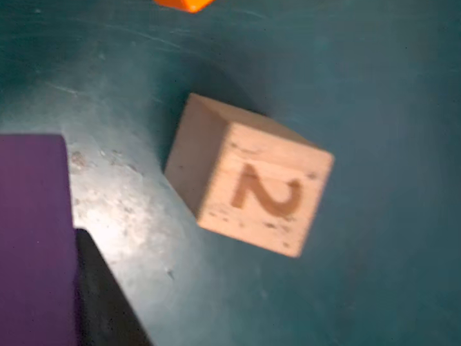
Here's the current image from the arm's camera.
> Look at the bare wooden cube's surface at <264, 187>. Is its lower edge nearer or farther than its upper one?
farther
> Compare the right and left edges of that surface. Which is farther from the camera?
right
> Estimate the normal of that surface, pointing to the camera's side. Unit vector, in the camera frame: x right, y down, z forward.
[0.42, 0.36, -0.83]
